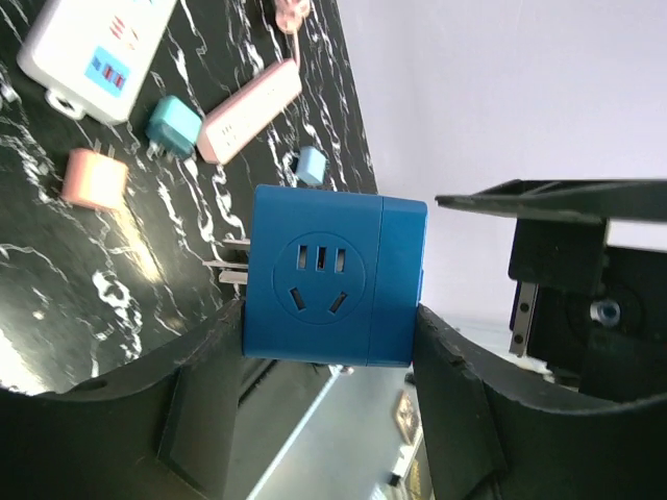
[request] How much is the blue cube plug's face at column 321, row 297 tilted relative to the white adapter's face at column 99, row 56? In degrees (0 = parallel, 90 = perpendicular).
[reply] 55°
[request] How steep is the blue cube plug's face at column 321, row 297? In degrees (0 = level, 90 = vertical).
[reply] 55°
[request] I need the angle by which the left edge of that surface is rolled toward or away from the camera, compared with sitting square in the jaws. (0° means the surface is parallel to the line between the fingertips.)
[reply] 2° toward
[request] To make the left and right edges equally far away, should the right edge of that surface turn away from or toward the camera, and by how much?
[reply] turn it 1° toward the camera
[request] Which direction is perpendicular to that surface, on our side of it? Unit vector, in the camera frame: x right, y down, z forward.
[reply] x=0.04, y=-0.03, z=-1.00
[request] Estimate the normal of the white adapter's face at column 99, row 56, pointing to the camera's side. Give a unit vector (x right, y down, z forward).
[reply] x=0.84, y=0.02, z=-0.54
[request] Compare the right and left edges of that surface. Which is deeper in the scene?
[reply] right
